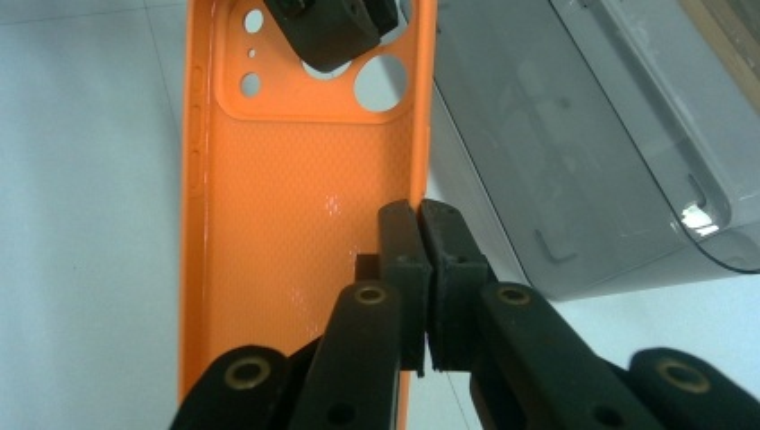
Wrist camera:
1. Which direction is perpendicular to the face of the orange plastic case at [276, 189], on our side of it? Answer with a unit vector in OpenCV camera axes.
[-0.10, 0.02, -0.99]
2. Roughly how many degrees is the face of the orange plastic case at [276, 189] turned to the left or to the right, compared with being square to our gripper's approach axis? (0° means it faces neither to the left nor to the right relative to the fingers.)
left by 6 deg
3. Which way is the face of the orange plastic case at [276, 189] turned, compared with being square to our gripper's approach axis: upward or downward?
up
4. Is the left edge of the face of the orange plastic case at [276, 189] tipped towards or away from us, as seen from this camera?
away
